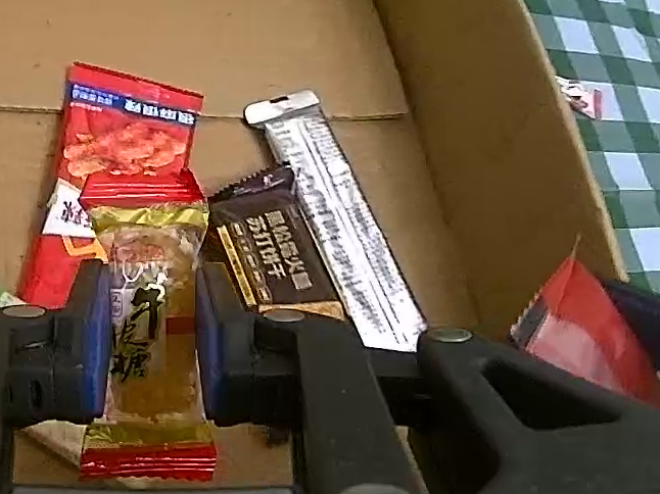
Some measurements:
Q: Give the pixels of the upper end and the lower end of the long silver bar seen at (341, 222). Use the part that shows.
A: (278, 89) and (401, 356)
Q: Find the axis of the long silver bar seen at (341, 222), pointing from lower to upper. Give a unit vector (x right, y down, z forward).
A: [-0.40, -0.88, 0.26]
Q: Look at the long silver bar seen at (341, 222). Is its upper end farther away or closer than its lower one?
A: farther away
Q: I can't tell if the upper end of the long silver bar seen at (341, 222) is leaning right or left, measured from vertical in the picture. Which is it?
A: left
